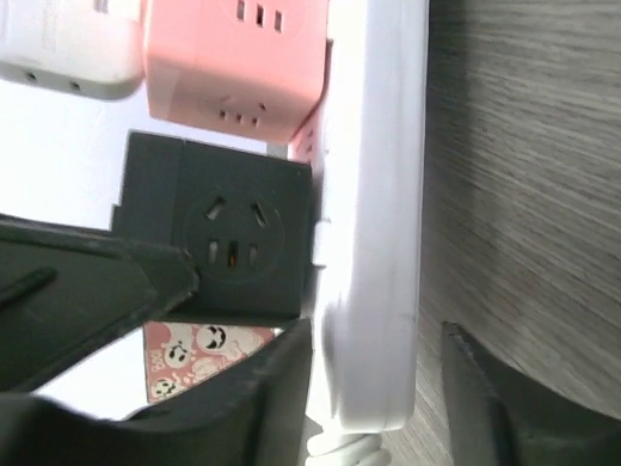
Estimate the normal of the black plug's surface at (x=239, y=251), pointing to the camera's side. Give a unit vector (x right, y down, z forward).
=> x=0.28, y=-0.12, z=-0.95
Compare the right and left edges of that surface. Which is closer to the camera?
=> The left edge
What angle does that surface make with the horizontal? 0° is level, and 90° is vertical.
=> 88 degrees
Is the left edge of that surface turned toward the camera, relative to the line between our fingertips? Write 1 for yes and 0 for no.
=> 1
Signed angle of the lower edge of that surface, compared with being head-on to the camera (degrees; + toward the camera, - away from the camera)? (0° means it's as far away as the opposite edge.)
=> 5
